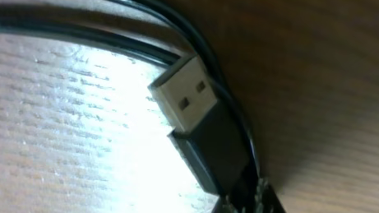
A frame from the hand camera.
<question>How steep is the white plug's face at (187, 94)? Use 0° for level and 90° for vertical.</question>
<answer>44 degrees</answer>
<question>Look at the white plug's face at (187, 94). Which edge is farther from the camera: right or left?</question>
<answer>the right edge</answer>
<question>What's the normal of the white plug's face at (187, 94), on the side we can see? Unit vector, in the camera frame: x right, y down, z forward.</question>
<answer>[0.49, 0.09, -0.87]</answer>
